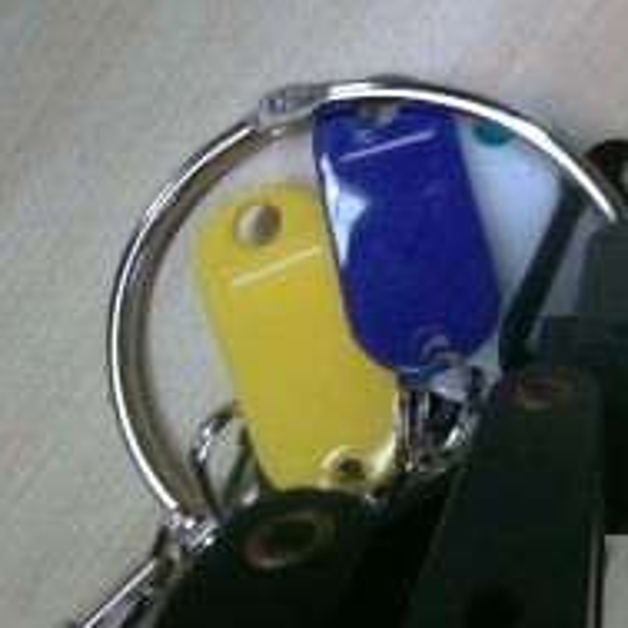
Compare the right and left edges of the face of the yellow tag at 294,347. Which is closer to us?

Right.

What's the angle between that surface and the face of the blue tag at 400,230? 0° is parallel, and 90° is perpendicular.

10°.

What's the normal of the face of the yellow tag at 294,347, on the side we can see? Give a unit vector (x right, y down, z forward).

x=-0.38, y=-0.01, z=-0.92

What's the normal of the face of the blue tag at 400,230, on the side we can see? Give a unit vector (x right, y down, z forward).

x=-0.23, y=-0.06, z=-0.97

